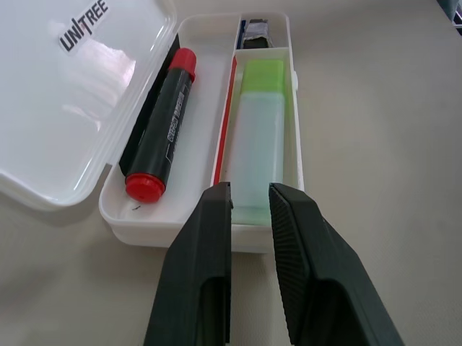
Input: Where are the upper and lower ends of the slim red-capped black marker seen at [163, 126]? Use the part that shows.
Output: [189, 49] and [139, 201]
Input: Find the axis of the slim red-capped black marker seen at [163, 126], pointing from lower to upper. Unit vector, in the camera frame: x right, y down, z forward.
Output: [0.07, -0.77, 0.63]
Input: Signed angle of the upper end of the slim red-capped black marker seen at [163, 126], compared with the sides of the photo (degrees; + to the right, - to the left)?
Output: 18
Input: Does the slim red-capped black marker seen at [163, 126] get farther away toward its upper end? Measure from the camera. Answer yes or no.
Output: Yes.
